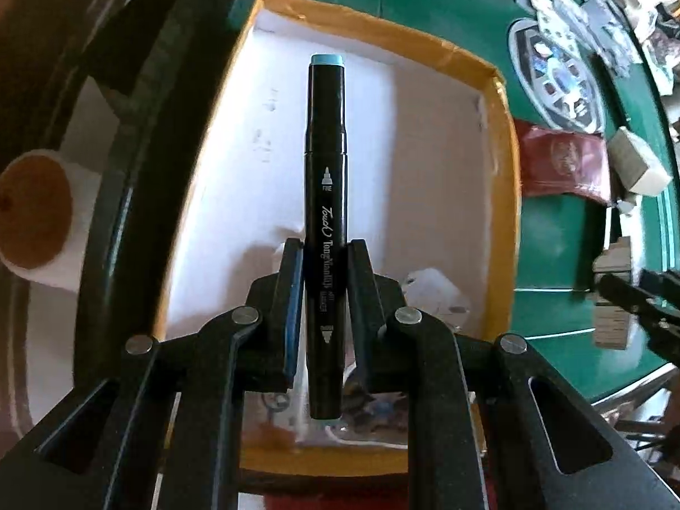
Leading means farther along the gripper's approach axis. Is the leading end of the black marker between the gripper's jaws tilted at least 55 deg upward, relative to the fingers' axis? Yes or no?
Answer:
yes
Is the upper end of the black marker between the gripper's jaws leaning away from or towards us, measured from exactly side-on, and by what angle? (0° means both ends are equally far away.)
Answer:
towards us by 2 deg
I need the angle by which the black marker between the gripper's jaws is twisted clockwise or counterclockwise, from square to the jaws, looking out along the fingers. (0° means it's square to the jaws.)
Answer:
0 deg
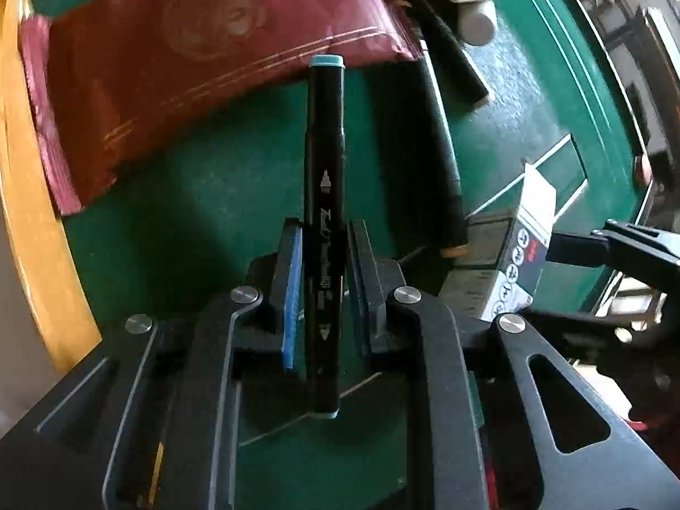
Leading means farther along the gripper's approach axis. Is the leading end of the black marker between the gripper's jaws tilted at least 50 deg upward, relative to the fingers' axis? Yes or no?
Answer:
yes
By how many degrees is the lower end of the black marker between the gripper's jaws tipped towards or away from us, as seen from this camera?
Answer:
away from us by 15 deg
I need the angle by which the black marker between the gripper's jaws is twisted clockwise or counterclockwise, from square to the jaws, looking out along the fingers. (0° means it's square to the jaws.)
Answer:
0 deg
